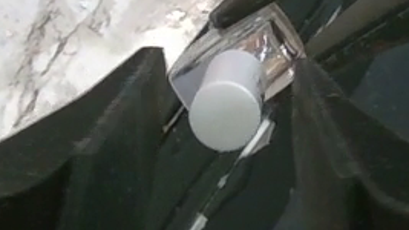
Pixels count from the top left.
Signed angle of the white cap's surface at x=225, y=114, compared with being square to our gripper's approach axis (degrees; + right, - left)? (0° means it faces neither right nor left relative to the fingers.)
-3
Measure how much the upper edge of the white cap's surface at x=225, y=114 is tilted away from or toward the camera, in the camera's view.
Toward the camera by 22 deg
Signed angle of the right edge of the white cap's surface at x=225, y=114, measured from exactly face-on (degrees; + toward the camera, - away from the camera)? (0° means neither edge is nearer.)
5
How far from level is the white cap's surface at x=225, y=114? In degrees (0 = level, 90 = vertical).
35 deg
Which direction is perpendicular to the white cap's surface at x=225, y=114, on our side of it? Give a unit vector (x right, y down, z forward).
x=-0.12, y=0.37, z=-0.92
